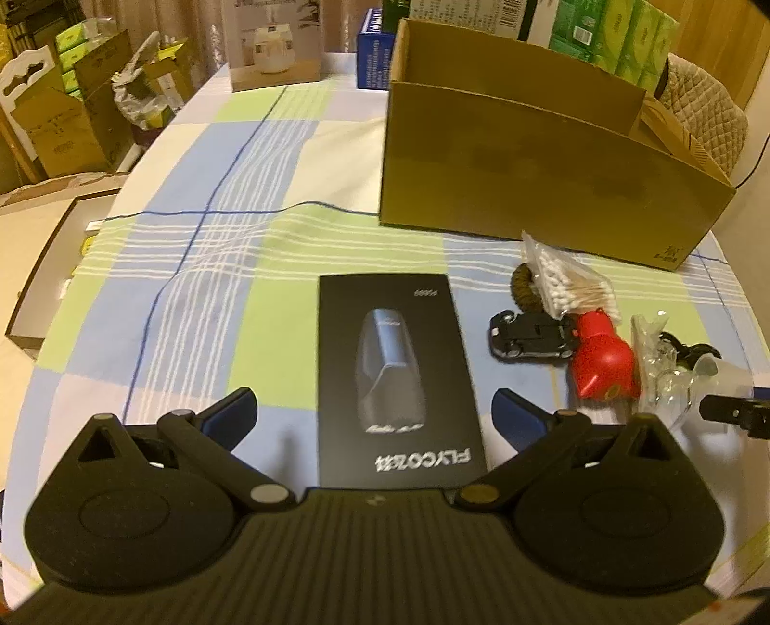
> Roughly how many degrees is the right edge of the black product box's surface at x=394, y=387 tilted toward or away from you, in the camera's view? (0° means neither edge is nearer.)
away by 8°
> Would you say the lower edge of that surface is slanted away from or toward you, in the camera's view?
toward
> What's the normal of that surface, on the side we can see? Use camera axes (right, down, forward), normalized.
(0.10, -0.55, -0.83)
